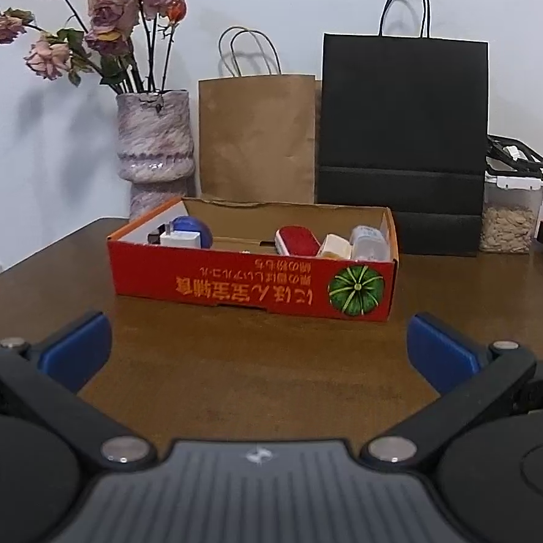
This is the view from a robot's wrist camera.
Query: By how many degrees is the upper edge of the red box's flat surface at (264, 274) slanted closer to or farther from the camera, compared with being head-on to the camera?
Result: Closer by 26°.
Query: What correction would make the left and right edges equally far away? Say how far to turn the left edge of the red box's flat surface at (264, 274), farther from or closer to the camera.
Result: Turn it closer to the camera by 13°.
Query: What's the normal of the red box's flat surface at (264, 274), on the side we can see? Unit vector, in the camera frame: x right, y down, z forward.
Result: (-0.19, 0.42, -0.89)
